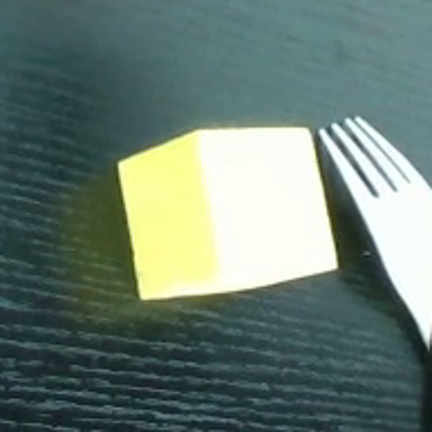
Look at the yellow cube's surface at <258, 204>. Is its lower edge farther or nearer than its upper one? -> Nearer
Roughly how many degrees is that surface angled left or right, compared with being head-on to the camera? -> 39° right
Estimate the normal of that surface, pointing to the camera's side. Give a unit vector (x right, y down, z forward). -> x=0.60, y=-0.18, z=-0.78
